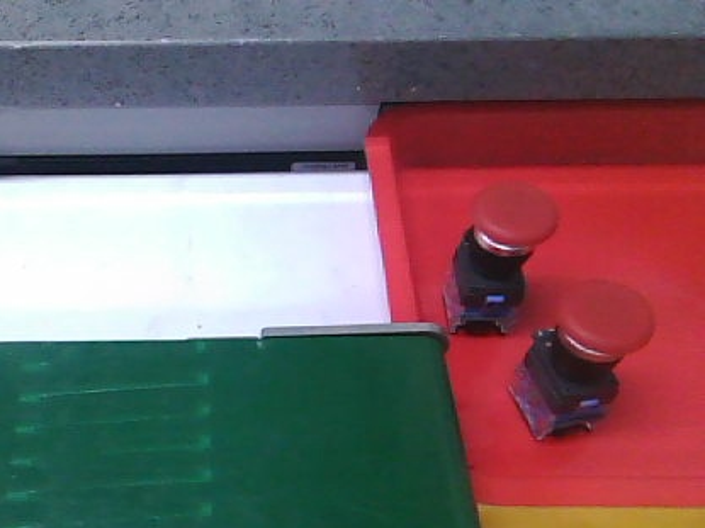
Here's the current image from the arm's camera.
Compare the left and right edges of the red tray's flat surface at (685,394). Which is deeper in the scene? Right.
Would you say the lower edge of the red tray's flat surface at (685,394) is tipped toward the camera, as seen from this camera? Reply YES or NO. YES
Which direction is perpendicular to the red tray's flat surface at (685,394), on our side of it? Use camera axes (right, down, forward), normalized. (0.11, -0.66, -0.74)
